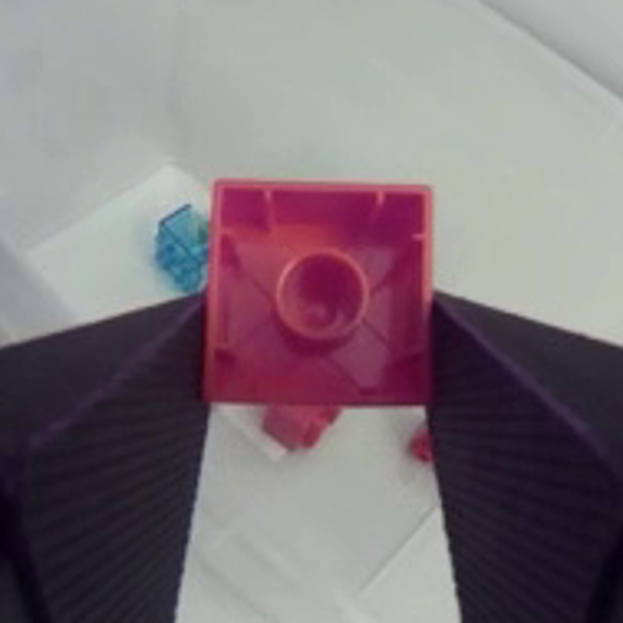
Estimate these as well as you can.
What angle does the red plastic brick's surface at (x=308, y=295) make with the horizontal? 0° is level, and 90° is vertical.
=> 31°
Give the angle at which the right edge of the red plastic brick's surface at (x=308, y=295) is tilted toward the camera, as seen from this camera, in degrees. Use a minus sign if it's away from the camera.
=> 0
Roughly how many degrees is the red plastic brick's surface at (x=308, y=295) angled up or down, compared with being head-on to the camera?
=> up by 2°
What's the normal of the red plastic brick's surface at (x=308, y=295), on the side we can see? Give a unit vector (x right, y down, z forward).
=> [0.00, -0.01, -1.00]
